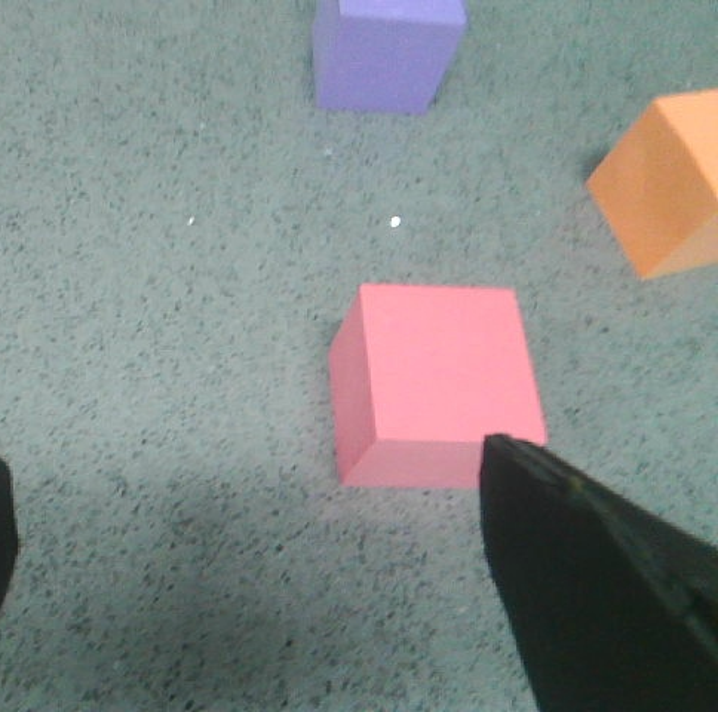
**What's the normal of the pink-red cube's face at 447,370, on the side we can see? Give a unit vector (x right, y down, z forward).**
x=0.23, y=-0.41, z=-0.88

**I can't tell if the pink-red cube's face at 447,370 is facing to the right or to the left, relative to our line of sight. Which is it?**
To the right.

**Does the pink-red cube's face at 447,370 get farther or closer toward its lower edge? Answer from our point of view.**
Closer.

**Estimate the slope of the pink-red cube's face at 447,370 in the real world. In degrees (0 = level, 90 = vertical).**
1°.

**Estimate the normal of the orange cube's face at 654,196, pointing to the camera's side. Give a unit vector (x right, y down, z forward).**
x=-0.92, y=0.22, z=-0.33

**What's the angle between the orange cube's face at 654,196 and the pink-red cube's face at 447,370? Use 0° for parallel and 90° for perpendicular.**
90°.

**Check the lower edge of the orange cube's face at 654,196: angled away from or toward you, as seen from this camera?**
Away from me.

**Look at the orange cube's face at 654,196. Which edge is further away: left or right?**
The left edge.

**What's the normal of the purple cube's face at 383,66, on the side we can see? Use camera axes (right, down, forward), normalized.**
x=0.07, y=0.91, z=-0.42

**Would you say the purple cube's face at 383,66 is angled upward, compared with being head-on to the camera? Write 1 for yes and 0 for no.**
0

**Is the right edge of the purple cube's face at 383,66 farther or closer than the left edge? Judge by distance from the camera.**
Farther.

